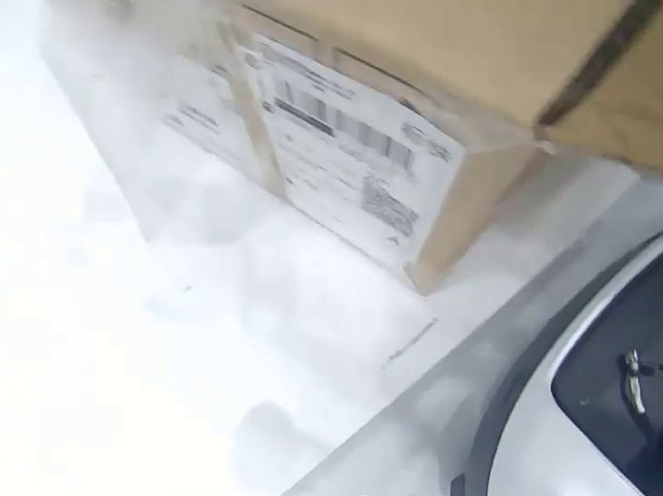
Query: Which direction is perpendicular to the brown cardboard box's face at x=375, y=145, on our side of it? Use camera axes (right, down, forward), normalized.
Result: [-0.58, 0.78, -0.22]
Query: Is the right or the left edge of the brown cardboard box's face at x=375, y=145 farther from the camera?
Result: Left
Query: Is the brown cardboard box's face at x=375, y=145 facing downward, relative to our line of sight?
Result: Yep
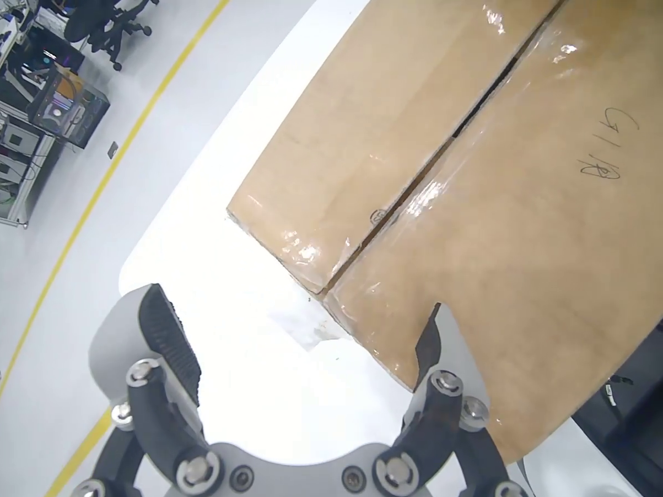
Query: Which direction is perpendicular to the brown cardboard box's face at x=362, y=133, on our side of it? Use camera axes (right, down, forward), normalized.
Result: [-0.38, -0.28, -0.88]
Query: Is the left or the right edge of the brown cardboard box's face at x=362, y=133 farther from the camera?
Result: Left
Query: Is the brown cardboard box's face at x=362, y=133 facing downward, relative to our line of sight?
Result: Nope
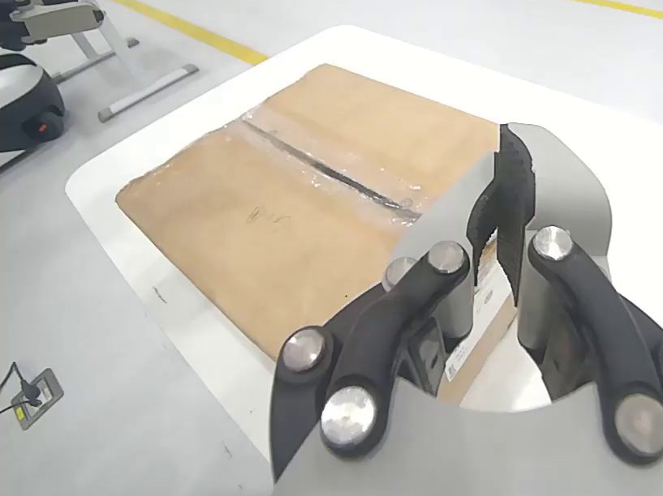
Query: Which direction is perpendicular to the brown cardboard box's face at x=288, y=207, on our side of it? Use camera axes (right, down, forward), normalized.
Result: [-0.36, -0.54, -0.76]
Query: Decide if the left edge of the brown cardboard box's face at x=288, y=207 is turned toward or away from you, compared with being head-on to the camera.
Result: Away
